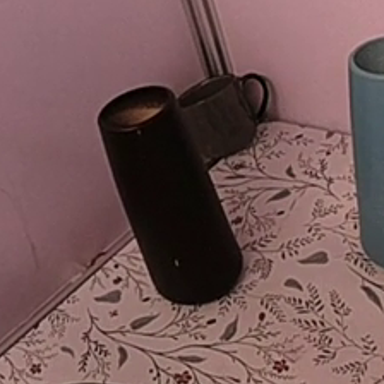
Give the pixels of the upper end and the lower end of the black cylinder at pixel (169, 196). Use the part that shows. (127, 92) and (212, 300)
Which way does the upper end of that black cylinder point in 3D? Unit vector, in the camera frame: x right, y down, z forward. x=-0.30, y=-0.78, z=-0.54
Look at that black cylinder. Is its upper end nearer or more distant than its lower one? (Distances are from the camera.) Nearer.
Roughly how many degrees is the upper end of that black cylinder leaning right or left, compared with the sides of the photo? 22 deg left.
